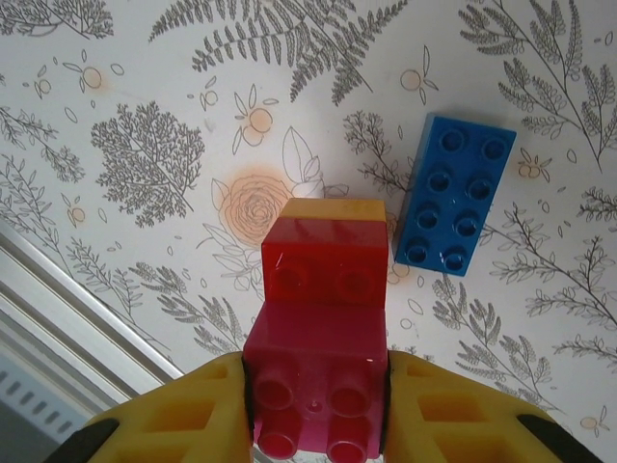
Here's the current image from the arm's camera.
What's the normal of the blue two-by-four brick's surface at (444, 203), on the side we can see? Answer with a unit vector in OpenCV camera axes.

(-0.20, 0.36, -0.91)

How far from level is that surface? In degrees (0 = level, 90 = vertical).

3°

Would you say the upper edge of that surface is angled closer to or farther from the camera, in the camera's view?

Closer

